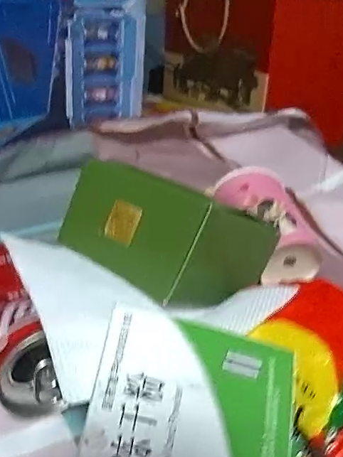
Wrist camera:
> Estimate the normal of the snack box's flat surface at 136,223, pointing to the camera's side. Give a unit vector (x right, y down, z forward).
(-0.55, -0.15, -0.82)
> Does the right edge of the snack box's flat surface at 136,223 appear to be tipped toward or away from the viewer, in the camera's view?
toward
